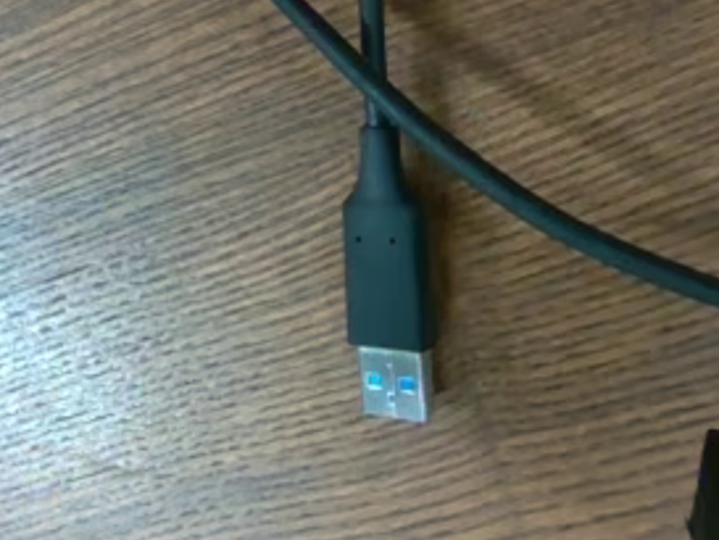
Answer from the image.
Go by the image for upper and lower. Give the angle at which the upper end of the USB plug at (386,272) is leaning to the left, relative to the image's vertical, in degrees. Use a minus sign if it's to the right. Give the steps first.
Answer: Ends: upper (375,126); lower (398,423)
Result: 4
